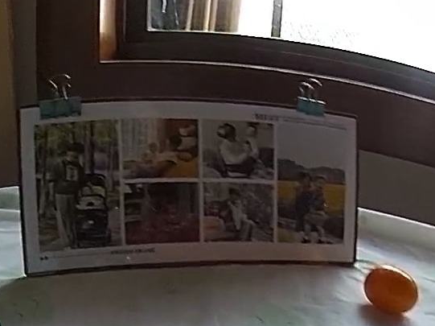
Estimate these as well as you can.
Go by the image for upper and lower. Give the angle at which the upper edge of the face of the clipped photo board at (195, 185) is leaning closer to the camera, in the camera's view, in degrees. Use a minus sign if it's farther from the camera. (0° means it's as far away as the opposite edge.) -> -3
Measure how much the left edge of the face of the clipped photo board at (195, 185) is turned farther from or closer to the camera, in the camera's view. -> Closer to the camera by 13°.
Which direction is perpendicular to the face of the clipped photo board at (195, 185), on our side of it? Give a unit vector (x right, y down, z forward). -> x=0.26, y=-0.09, z=-0.96
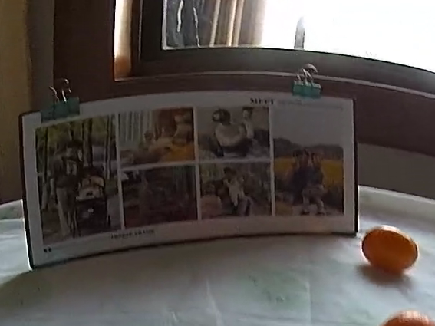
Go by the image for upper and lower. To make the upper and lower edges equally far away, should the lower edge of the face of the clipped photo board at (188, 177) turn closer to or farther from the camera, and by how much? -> Turn it farther from the camera by 7°.
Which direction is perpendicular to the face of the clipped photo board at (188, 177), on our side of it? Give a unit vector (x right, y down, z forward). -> x=0.19, y=-0.15, z=-0.97
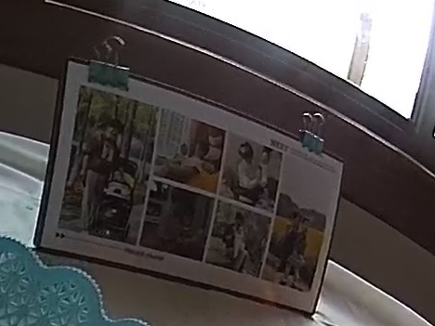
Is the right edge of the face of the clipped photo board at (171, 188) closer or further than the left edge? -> Further.
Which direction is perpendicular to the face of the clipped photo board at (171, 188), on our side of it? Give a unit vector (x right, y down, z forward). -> x=0.53, y=0.04, z=-0.84
